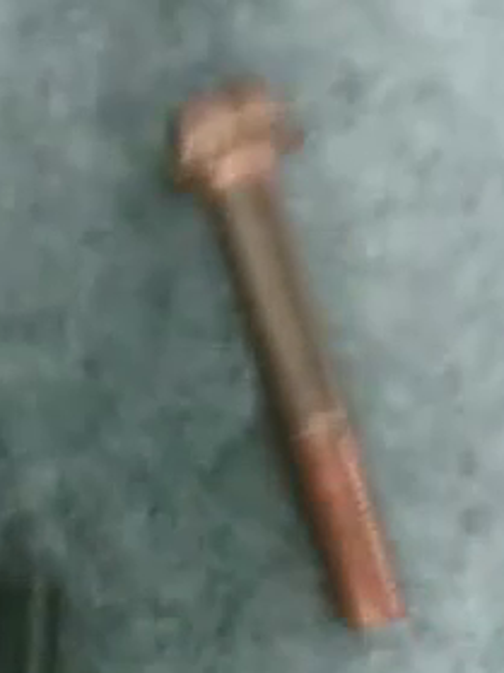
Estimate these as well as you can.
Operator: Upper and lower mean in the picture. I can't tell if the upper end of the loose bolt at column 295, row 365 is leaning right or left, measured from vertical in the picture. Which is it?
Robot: Left.
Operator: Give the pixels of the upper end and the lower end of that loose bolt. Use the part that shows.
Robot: column 211, row 92 and column 377, row 627
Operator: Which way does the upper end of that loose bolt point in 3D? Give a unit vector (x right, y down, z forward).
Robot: (-0.32, -0.95, 0.02)
